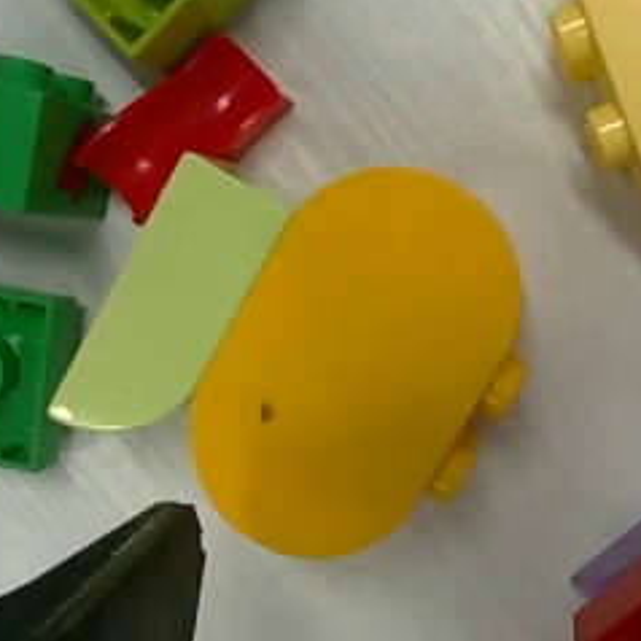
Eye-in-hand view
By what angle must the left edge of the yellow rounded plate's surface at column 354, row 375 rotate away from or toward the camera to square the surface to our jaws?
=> turn it 7° toward the camera
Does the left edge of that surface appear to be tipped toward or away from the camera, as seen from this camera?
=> away from the camera
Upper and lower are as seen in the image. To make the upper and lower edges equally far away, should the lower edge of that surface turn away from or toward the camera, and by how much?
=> turn it 6° toward the camera
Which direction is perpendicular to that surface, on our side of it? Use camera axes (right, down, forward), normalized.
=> (-0.23, 0.06, -0.97)
